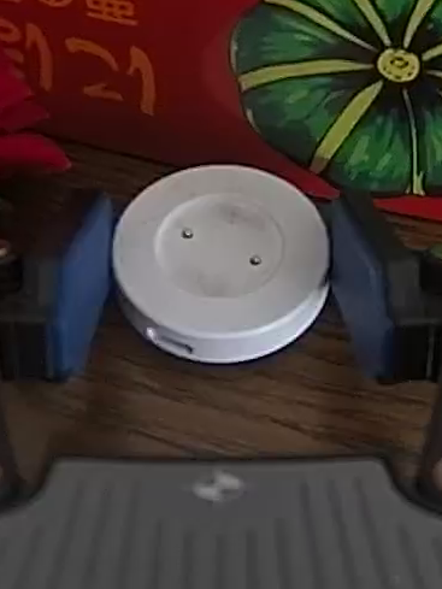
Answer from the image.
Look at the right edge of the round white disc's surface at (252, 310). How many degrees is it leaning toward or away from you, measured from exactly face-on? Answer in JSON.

{"direction": "none", "degrees": 0}

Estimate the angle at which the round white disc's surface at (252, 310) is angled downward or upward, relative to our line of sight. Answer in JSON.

{"direction": "up", "degrees": 27}

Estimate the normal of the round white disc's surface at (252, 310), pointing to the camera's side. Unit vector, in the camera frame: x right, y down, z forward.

x=-0.03, y=-0.47, z=-0.88

